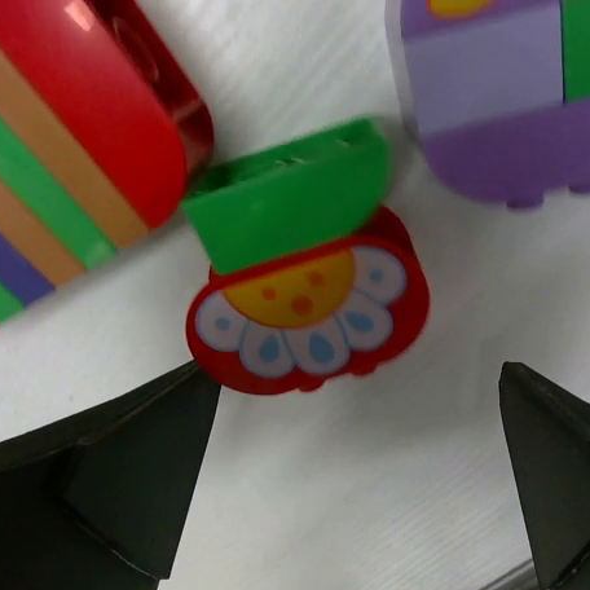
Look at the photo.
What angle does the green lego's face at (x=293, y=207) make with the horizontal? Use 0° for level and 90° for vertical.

2 deg.

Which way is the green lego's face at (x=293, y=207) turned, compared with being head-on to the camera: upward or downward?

Downward.

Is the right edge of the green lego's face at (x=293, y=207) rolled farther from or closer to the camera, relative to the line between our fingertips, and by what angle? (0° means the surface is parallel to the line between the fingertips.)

Farther from the camera by 4 deg.

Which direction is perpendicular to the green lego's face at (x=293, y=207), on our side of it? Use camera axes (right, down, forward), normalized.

[-0.08, 0.46, -0.89]

